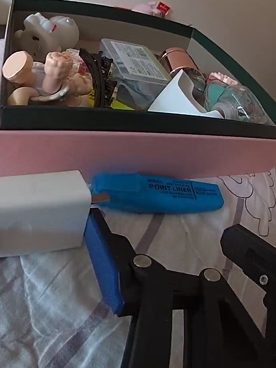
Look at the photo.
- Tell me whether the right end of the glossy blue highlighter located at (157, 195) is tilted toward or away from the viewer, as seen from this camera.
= away
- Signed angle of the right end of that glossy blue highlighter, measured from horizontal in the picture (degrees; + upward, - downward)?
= -5
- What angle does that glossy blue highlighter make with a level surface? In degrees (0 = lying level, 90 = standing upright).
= 2°
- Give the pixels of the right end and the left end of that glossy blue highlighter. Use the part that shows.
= (224, 200) and (89, 189)
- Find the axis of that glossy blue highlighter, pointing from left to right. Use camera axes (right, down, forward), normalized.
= [0.89, 0.10, 0.45]
